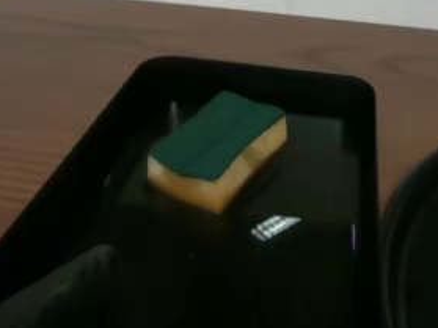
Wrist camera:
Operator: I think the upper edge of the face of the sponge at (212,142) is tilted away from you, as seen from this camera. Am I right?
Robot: yes
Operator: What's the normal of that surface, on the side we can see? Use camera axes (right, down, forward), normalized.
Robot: [-0.05, -0.75, -0.66]
